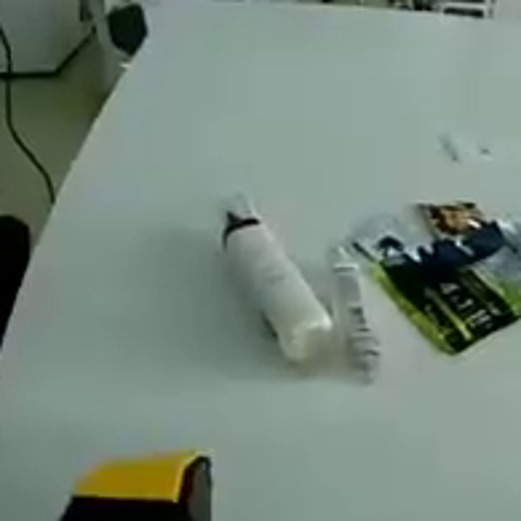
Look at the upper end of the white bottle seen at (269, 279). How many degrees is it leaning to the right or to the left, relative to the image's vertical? To the left by 32 degrees.
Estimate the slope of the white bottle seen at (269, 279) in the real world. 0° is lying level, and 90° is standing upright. 1 degree.
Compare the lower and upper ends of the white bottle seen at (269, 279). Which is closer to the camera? The lower end.
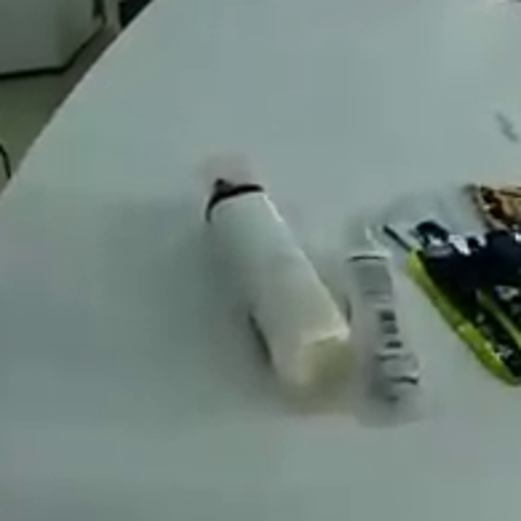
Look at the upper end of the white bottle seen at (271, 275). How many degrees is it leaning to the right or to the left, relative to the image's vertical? To the left by 28 degrees.
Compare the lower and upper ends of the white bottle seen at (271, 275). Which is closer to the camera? The lower end.
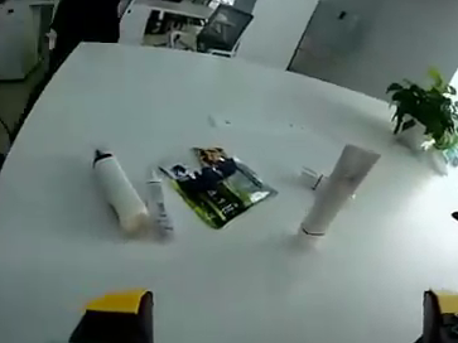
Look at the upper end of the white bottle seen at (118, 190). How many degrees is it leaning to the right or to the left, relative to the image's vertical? To the left by 29 degrees.
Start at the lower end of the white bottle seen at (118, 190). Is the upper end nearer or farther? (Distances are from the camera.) Farther.
